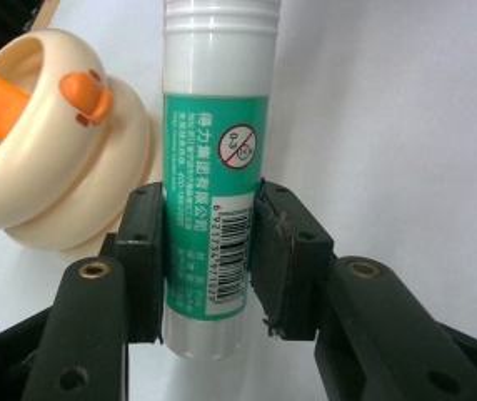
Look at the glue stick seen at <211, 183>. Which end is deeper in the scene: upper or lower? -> the lower end
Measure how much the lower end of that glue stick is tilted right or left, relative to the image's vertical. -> 4° left
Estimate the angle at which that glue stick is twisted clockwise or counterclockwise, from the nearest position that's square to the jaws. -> 2° clockwise
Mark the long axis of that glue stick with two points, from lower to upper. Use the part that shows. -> <199, 358> and <223, 0>
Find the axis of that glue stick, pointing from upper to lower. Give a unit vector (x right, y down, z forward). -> (-0.09, 0.95, 0.28)
